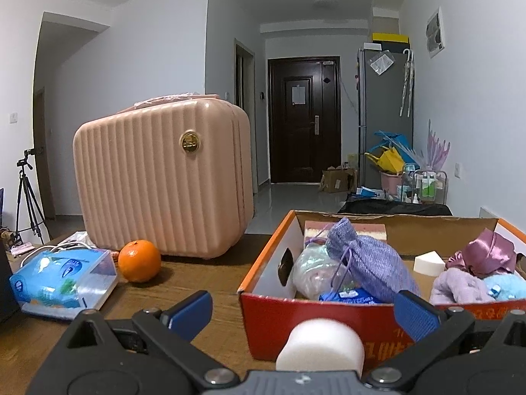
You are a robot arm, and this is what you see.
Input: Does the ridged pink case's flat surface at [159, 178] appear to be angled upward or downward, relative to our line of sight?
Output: Down.
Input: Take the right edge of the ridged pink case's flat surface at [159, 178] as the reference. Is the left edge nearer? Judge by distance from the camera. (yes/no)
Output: No.
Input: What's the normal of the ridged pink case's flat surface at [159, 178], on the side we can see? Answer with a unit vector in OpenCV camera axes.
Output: [-0.22, 0.24, -0.95]
